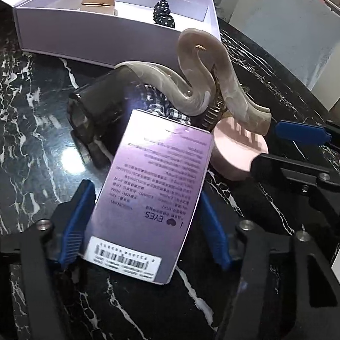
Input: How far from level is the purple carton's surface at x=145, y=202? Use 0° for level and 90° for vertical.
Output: 15°.
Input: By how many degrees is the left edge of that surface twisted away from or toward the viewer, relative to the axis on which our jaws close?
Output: 1° toward.
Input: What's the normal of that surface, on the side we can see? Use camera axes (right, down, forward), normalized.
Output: x=0.15, y=-0.24, z=-0.96
